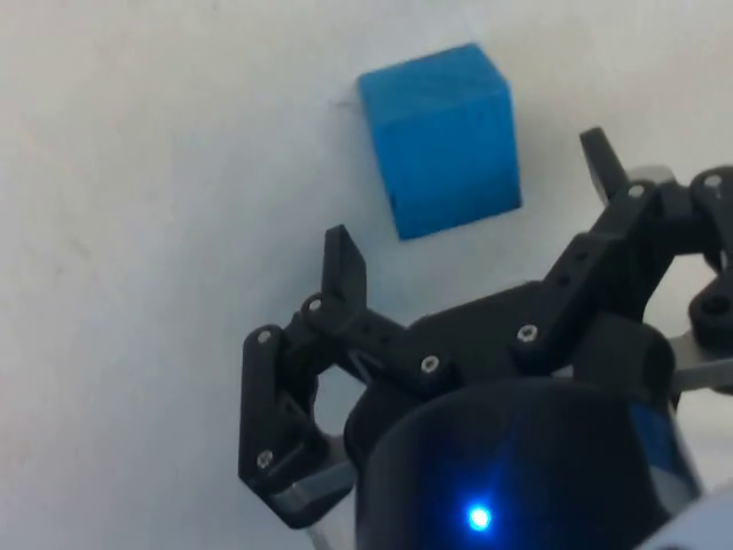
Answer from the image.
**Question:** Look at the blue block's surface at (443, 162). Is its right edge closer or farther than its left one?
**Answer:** Farther.

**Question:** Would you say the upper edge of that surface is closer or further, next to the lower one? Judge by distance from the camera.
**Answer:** Closer.

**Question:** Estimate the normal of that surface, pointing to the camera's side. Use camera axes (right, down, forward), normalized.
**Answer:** [0.13, 0.57, -0.81]

